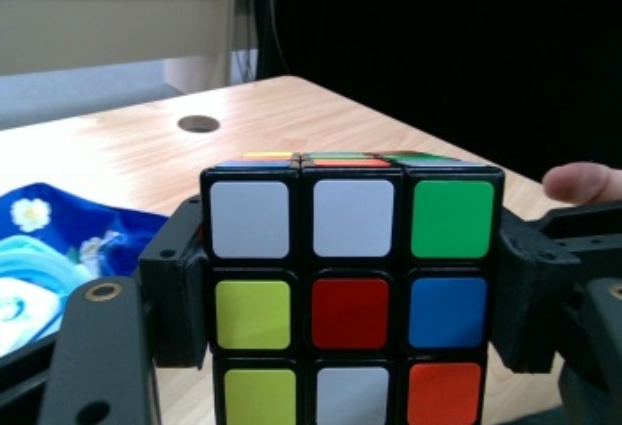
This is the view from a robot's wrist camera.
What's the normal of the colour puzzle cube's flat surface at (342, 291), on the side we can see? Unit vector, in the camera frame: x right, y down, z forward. (-0.03, 0.14, -0.99)
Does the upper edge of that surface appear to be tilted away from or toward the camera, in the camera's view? Toward the camera.
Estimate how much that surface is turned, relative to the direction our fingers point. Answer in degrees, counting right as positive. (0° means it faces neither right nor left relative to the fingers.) -4
